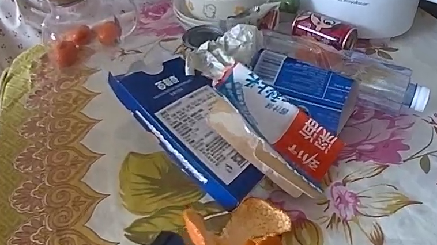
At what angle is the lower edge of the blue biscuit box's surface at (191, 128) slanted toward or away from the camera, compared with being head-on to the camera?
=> toward by 39 degrees
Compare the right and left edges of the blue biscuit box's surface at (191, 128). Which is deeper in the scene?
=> right
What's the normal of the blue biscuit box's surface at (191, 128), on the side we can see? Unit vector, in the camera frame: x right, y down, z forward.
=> x=0.32, y=-0.62, z=-0.71
